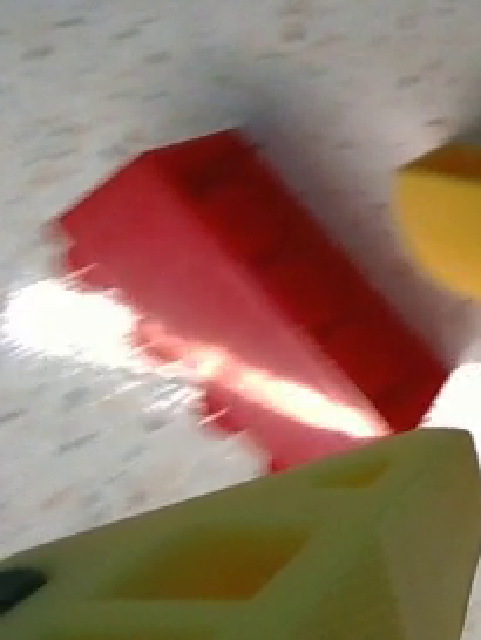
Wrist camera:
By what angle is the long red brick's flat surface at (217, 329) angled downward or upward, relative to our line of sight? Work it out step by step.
Normal (right, down, forward): (-0.41, 0.33, -0.85)
Result: 22 deg down

